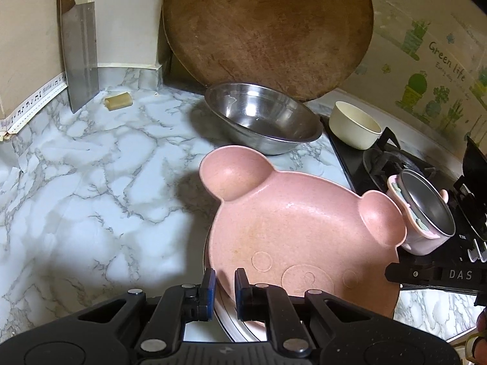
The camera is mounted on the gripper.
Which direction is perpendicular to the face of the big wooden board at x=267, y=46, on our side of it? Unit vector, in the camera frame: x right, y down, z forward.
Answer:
x=0.10, y=0.74, z=-0.67
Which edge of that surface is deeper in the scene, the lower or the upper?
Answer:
Lower.
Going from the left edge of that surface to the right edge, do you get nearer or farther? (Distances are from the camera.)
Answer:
Farther.
